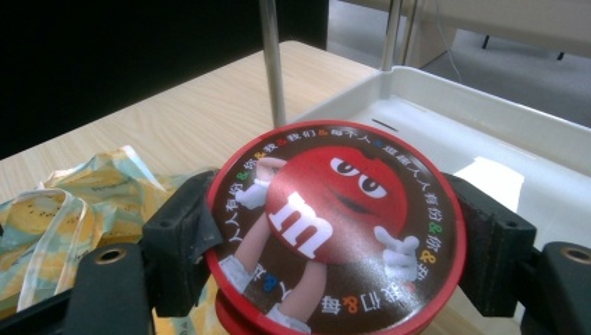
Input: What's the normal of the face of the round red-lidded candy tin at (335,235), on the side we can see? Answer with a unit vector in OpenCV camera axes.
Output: x=0.00, y=-0.62, z=-0.79
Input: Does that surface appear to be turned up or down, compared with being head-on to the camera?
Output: Up.
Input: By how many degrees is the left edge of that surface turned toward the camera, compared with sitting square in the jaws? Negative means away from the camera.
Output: 0
